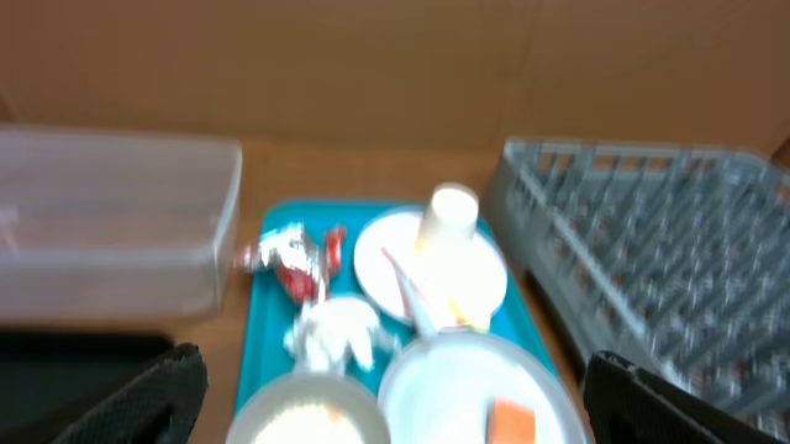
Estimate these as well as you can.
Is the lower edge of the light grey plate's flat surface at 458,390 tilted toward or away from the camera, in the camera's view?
toward
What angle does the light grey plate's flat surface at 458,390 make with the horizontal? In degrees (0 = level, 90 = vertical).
2°
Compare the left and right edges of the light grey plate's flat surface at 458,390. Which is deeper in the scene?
right
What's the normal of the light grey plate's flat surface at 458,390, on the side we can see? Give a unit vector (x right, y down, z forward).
[0.16, -0.73, -0.67]
